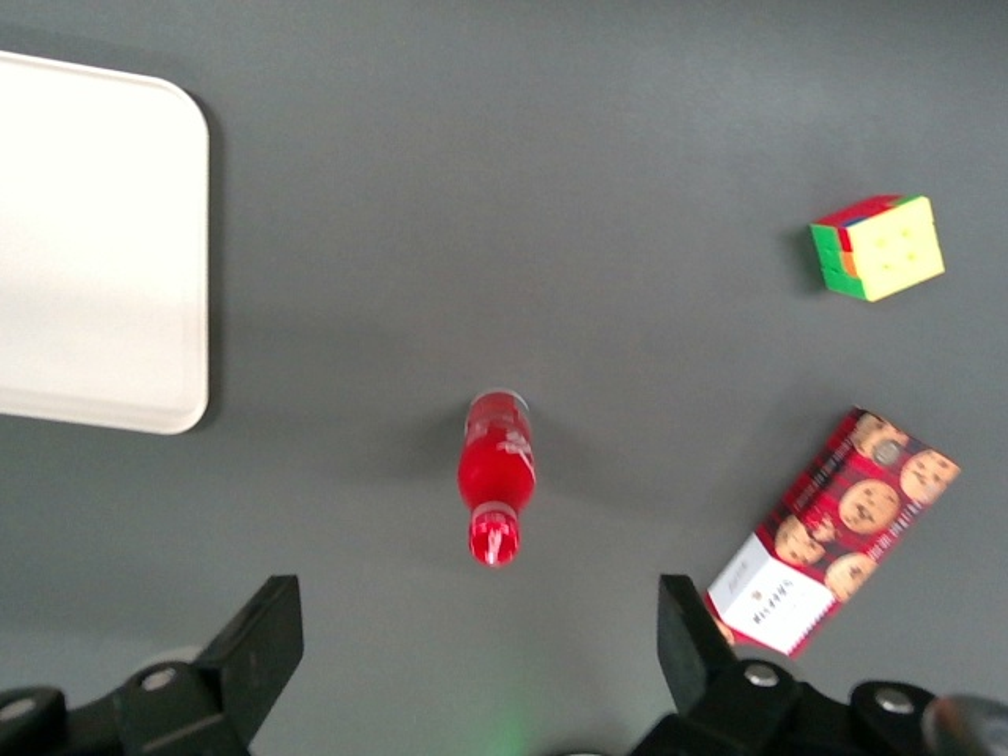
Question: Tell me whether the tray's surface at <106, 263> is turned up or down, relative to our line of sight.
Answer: down

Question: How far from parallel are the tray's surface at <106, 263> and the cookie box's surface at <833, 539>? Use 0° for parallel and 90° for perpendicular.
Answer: 1 deg

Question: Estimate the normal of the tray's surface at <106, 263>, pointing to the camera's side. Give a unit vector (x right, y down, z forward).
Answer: [0.02, 0.30, -0.95]

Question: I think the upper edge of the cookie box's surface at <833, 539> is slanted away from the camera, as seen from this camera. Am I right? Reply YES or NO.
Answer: NO

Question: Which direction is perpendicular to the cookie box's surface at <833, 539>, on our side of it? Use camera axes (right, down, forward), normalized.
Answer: [0.00, 0.29, -0.96]

